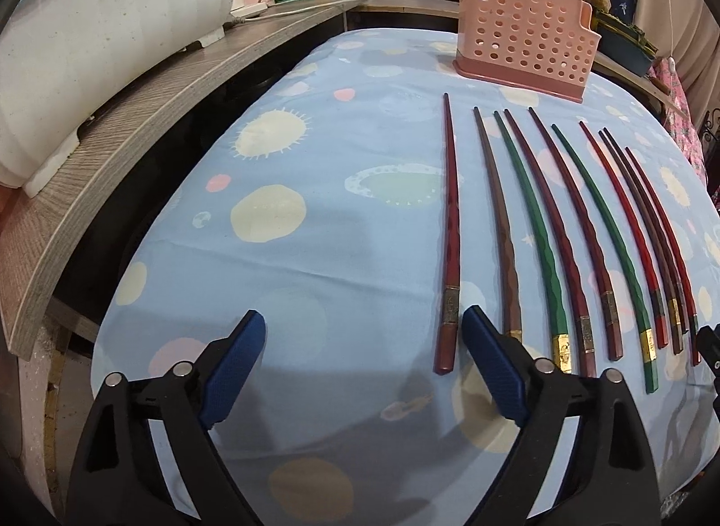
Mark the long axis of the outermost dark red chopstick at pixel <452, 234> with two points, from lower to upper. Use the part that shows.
<443, 375> and <444, 93>

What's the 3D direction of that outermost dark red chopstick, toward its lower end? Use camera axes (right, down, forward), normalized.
[-0.20, 0.86, -0.48]

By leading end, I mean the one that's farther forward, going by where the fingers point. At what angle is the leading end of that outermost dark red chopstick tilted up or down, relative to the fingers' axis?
40° up.

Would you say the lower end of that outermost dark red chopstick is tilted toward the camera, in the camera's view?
Yes.

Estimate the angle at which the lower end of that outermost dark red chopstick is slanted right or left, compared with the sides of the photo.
0°.

